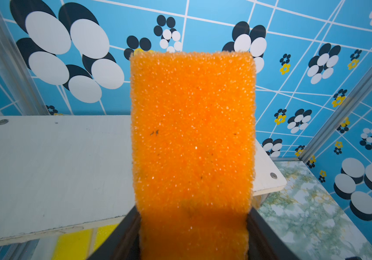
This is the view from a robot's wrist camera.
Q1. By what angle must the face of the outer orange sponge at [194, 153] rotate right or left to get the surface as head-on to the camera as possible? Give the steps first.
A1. Normal (right, down, forward): x=0.01, y=0.07, z=-1.00
Result: turn it left by 4 deg

